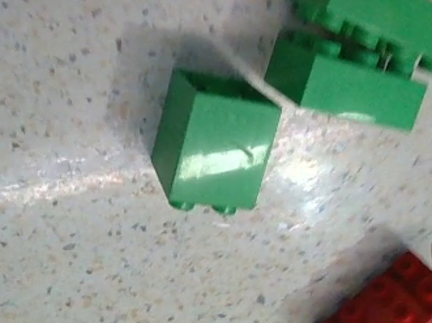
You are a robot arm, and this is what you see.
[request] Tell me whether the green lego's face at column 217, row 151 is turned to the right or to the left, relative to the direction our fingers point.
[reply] To the right
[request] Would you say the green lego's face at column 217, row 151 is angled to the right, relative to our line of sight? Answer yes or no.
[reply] Yes
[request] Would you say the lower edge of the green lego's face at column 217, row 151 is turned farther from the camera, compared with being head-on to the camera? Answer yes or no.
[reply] Yes
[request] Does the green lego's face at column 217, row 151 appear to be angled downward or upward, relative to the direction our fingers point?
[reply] Upward
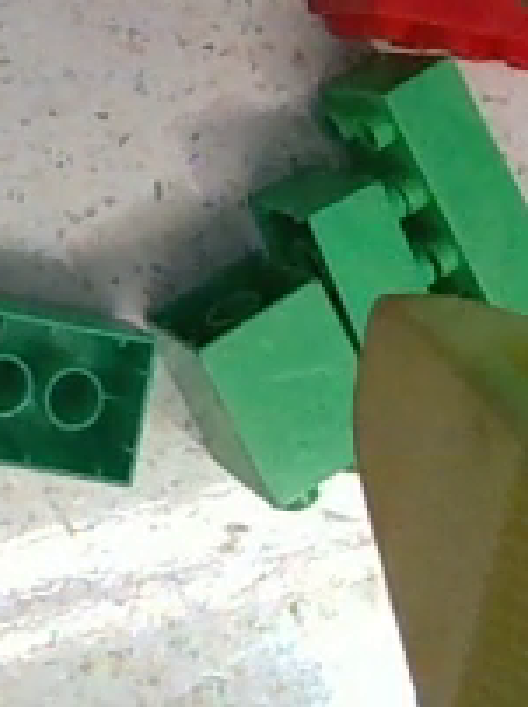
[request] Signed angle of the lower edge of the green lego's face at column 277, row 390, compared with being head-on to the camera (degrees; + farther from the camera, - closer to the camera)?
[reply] 15
